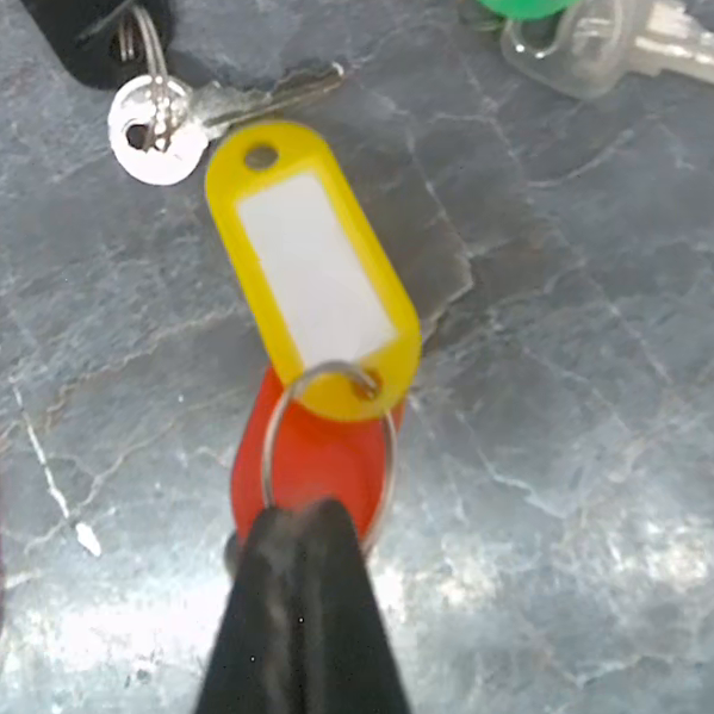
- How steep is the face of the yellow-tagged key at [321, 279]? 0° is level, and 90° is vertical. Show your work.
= Normal (right, down, forward): [0.01, 0.06, -1.00]
Up: [-0.10, 0.30, -0.95]
Result: 15°
